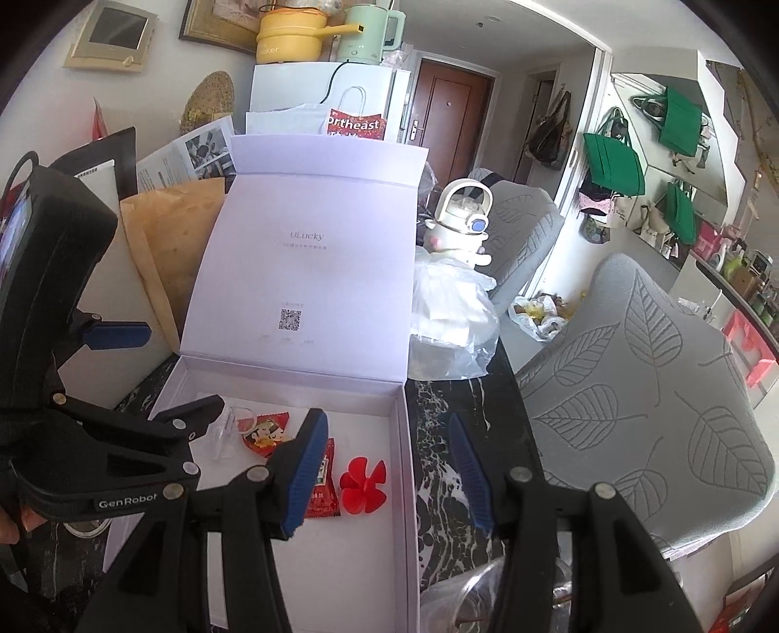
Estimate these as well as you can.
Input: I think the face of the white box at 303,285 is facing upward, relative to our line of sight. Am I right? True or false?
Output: True
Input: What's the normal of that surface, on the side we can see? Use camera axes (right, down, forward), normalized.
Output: (0.15, -0.28, -0.95)
